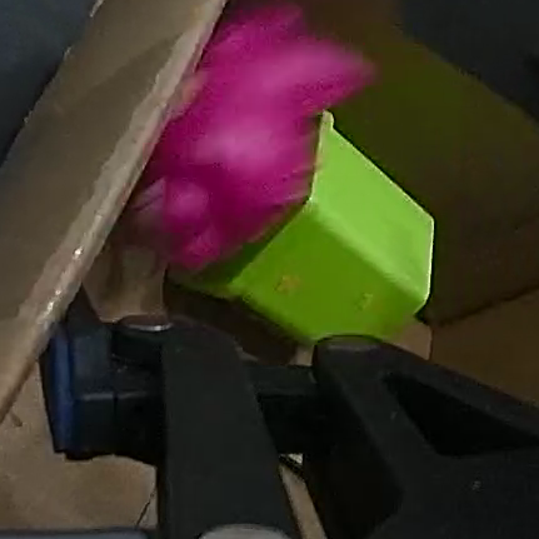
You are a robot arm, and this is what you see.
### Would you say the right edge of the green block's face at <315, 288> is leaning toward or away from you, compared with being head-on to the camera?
Away from me.

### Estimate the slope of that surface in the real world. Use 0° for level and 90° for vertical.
55 degrees.

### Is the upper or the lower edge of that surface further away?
The lower edge.

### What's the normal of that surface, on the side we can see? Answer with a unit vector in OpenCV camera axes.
[0.13, 0.48, -0.87]

